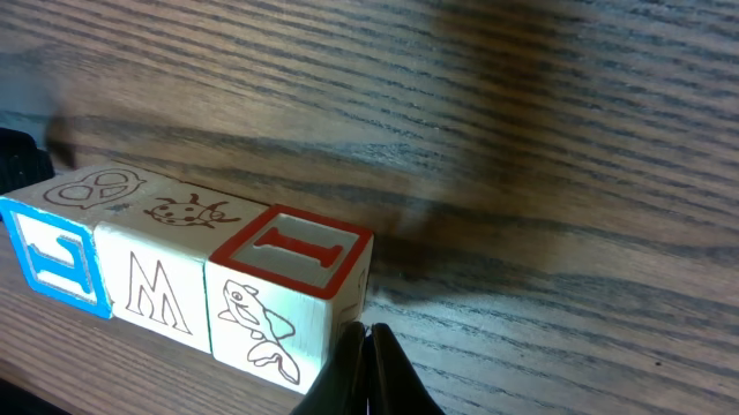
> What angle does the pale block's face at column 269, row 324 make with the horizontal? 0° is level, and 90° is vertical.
3 degrees
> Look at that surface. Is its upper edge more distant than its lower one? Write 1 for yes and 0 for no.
0
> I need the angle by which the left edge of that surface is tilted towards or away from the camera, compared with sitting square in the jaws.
Away from the camera by 16 degrees
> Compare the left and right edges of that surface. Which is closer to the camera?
The right edge
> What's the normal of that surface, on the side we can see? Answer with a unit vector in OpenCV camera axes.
x=-0.27, y=0.37, z=-0.89
